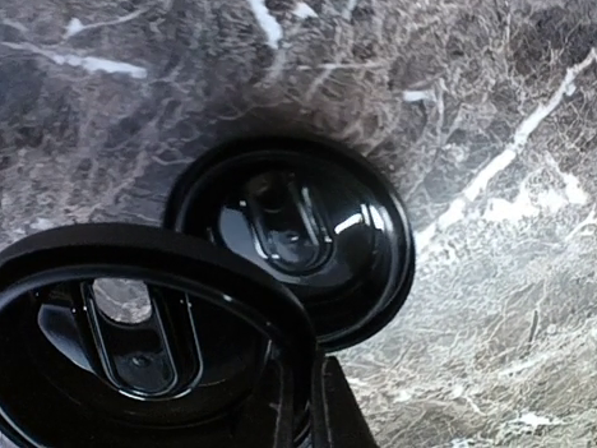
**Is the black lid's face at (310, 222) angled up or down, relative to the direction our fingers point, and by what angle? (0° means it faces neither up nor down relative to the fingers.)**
up by 13°

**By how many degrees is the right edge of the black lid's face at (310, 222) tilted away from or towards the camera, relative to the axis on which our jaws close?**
towards by 4°

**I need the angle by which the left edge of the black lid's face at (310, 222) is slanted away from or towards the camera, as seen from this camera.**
away by 3°

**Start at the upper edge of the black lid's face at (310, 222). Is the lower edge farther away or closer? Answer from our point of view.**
farther away

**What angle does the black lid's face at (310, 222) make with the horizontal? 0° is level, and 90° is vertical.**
6°

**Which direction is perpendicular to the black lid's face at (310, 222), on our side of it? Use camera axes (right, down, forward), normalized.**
[-0.07, 0.37, -0.93]

